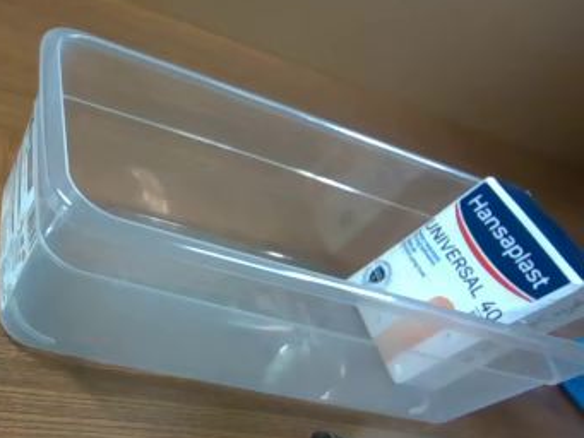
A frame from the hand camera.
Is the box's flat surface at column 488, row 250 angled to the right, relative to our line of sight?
No.
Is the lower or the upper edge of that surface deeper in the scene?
The upper edge.
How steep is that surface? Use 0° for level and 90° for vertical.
86 degrees.
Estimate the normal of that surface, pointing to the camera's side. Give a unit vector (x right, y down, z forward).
(-0.66, -0.20, -0.73)
